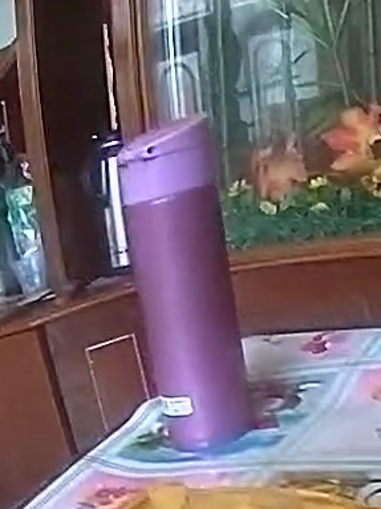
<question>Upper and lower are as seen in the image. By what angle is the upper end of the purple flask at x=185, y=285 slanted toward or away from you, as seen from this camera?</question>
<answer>9 degrees toward me</answer>
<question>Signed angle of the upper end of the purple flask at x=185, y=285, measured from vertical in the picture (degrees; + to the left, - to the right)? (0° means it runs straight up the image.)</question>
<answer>9</answer>
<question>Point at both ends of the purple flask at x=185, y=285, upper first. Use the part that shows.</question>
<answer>x=164, y=124 and x=216, y=446</answer>
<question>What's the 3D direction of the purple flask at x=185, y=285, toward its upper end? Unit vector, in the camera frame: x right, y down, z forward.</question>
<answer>(-0.20, -0.97, -0.11)</answer>
